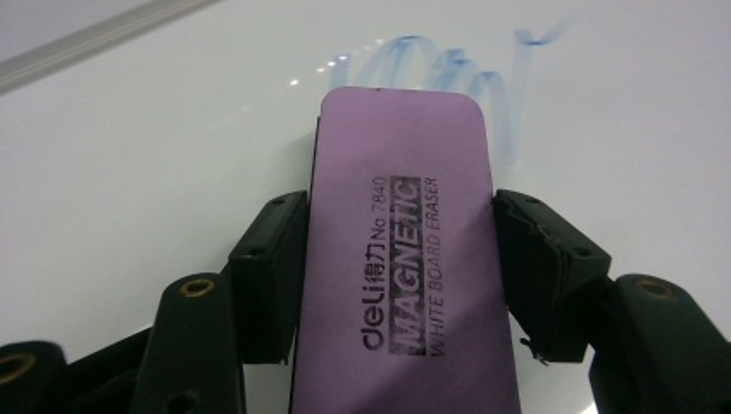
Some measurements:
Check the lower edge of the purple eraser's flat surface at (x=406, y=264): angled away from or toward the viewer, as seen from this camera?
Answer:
Toward the viewer.
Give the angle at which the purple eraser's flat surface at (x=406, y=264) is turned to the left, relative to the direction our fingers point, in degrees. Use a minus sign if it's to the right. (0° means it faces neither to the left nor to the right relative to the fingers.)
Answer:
-3
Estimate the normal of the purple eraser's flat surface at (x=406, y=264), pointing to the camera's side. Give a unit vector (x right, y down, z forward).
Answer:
[0.03, -0.44, -0.90]
